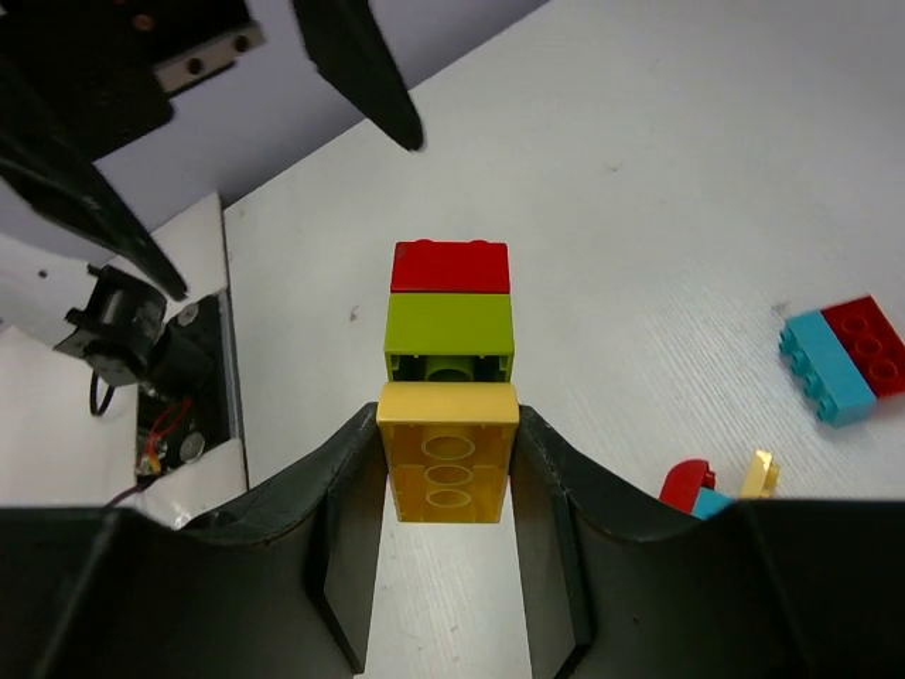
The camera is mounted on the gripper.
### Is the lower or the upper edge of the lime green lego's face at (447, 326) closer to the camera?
lower

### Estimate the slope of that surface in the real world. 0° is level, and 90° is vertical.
25 degrees

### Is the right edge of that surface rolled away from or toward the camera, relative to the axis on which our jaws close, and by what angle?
1 degree away

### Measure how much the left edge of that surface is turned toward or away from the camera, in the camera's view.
0 degrees

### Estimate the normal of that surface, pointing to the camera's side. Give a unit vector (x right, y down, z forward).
[0.01, -0.57, -0.82]

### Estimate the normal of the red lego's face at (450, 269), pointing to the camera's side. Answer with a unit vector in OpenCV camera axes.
[0.01, -0.60, -0.80]

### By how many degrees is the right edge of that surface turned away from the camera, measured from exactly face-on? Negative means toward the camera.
1

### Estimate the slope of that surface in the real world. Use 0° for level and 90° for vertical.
25 degrees

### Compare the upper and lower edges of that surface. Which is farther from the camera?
upper

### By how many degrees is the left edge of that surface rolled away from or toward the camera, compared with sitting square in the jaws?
1 degree toward

